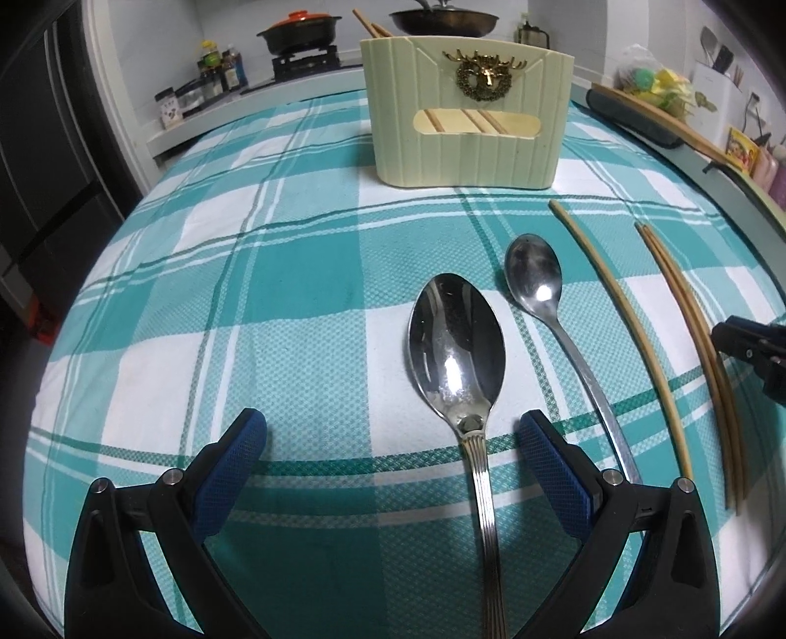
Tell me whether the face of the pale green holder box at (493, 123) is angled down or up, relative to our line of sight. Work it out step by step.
Normal (right, down, forward): [0.00, 0.80, -0.61]
Result: Down.
